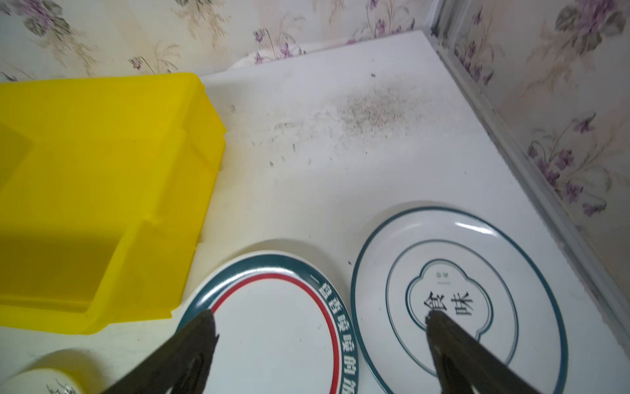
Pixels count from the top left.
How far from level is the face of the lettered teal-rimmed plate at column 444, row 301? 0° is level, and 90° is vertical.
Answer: 1°.
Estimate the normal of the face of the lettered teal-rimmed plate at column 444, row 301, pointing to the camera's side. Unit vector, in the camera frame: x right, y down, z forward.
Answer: x=-0.11, y=-0.43, z=-0.90
